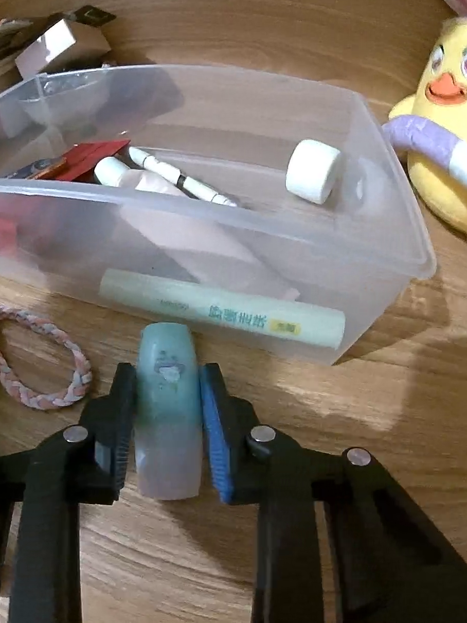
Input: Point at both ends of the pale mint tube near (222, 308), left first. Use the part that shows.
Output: (101, 281) and (343, 334)
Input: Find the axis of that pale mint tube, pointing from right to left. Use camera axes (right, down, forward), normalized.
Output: (-0.97, -0.21, 0.07)
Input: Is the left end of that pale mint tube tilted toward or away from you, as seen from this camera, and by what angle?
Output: away from me by 7 degrees
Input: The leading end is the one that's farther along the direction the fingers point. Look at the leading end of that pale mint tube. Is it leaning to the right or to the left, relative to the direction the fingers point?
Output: to the left
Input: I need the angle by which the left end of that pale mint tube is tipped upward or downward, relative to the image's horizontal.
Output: upward by 12 degrees
